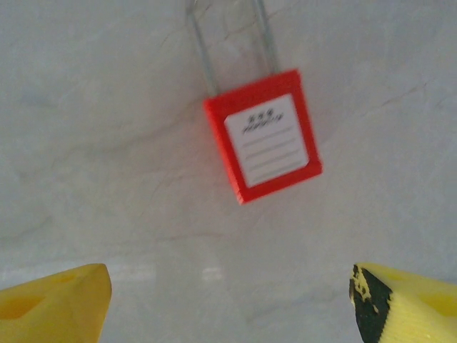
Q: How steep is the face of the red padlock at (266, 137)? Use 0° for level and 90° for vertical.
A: 1 degree
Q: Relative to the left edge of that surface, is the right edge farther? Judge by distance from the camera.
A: yes
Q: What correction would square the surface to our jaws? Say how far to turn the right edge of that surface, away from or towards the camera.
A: turn it 7 degrees towards the camera
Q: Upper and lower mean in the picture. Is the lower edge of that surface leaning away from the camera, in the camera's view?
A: yes
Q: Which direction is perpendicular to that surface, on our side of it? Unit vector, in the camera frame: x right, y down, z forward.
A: [0.13, 0.30, -0.94]
